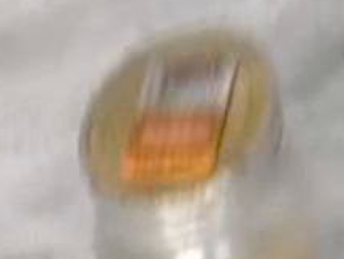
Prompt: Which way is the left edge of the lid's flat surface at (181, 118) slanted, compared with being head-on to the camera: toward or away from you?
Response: Away.

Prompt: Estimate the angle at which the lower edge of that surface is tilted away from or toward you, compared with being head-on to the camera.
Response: Toward by 39 deg.

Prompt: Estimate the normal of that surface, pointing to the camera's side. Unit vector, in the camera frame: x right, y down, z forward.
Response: [-0.26, -0.60, -0.76]

